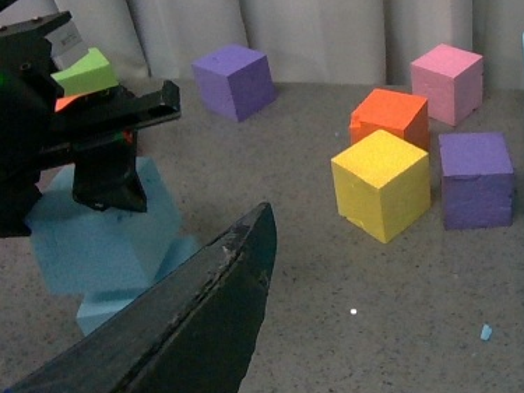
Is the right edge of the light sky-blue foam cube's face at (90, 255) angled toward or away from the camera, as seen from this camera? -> Toward
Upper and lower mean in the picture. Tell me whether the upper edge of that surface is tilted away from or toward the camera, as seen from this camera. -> Toward
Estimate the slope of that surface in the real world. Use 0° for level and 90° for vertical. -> 88°
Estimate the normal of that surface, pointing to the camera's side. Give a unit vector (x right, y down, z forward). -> x=-0.19, y=0.62, z=-0.76
